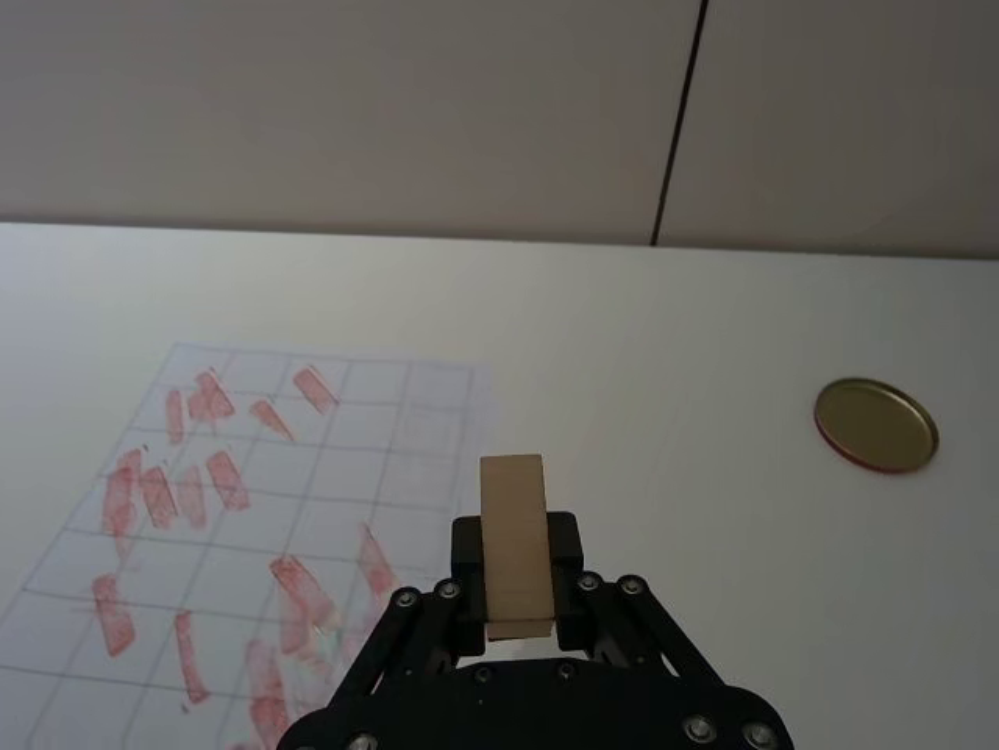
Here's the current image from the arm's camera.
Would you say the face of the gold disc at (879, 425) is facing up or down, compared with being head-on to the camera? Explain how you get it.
Normal (right, down, forward): x=-0.01, y=-0.62, z=-0.78
Result: Up.
